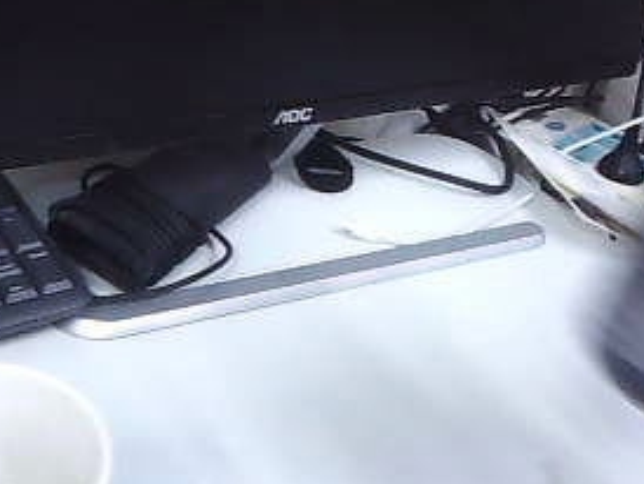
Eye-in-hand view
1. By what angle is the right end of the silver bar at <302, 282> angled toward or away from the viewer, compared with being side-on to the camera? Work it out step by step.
Ends: right <543, 233>; left <64, 331>
Axis, left to right (right, down, forward): x=0.85, y=-0.16, z=0.49
Result: Away by 30 degrees.
